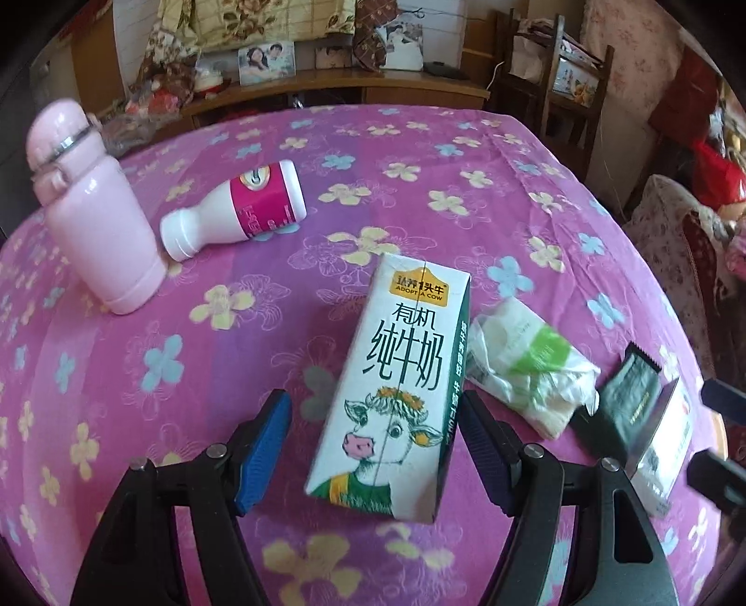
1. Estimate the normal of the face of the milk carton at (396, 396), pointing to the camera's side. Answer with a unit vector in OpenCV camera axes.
x=0.05, y=-0.58, z=-0.81
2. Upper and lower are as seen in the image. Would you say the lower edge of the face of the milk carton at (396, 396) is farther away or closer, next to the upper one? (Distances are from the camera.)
Closer.
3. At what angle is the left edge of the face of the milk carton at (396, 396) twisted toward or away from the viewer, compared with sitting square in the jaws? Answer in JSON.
{"direction": "toward", "degrees": 2}
